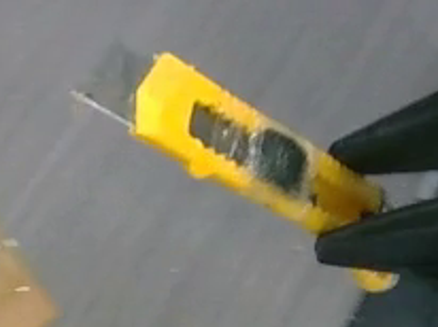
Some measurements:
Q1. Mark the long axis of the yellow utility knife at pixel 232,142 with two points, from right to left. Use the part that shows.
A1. 369,227 and 92,56

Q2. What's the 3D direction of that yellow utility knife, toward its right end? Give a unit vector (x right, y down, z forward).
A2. x=0.67, y=0.39, z=0.63

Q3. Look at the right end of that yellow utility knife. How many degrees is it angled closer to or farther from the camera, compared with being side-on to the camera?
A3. farther by 40°

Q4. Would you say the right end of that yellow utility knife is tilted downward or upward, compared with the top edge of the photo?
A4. down

